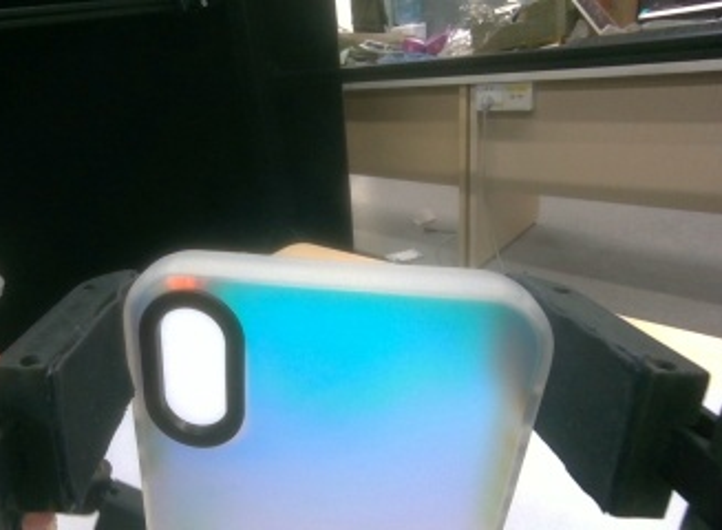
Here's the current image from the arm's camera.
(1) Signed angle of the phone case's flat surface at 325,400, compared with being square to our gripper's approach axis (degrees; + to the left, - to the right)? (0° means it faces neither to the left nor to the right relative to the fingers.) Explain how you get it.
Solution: Normal (right, down, forward): [0.10, 0.30, -0.95]
Fingers: [-0.17, -0.31, 0.94]
Result: 4
